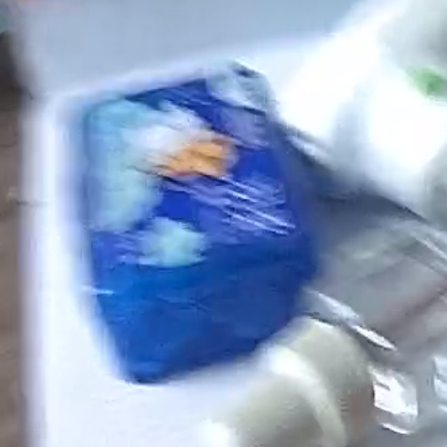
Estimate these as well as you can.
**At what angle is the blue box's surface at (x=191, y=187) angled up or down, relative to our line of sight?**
50° up

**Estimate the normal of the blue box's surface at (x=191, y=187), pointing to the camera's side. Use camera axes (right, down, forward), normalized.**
x=-0.17, y=-0.73, z=-0.66

